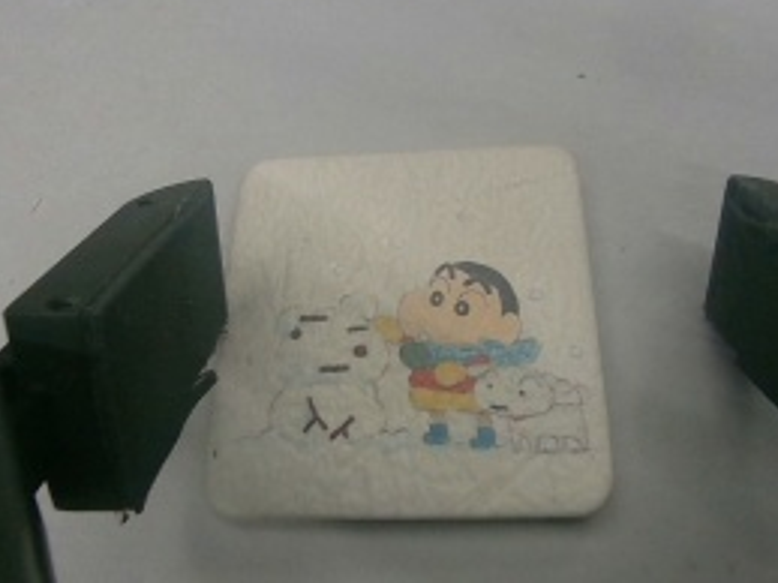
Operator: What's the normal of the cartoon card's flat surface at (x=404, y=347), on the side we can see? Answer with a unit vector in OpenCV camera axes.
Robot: [-0.13, -0.33, -0.94]
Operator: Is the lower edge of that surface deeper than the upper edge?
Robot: no
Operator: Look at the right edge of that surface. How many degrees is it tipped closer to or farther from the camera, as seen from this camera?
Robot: closer by 6°
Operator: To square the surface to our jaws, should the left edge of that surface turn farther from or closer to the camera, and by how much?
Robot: turn it closer to the camera by 5°
